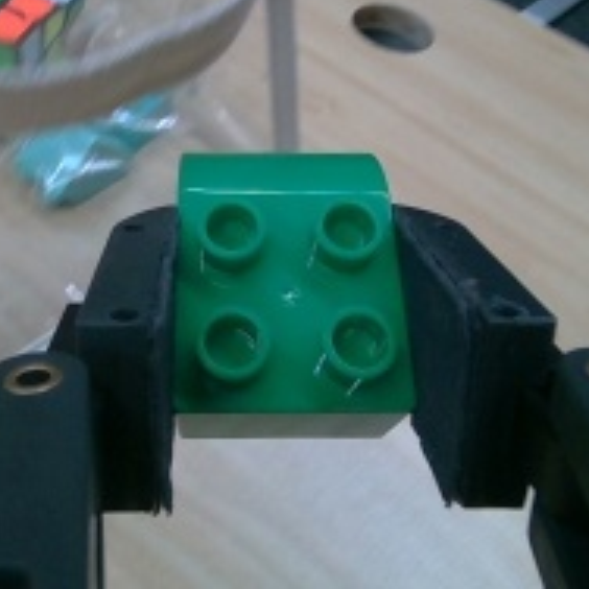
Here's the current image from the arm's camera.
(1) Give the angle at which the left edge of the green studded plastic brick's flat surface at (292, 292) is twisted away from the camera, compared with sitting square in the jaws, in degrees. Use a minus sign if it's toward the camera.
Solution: 0
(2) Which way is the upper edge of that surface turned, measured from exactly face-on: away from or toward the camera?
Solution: away from the camera
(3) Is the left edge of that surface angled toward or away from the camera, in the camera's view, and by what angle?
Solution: toward the camera by 6 degrees
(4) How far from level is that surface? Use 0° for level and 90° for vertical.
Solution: 18 degrees
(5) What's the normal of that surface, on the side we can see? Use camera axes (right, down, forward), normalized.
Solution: (0.10, -0.30, -0.95)
